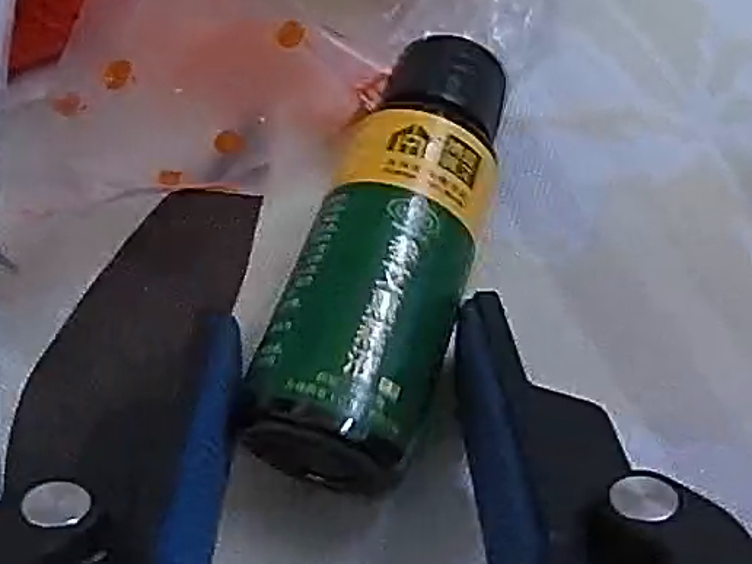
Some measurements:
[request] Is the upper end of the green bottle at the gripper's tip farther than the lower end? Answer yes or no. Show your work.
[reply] Ends: upper (463, 38); lower (311, 482)
Axis, lower to upper (right, down, forward): [0.28, -0.82, 0.50]
Result: Yes.
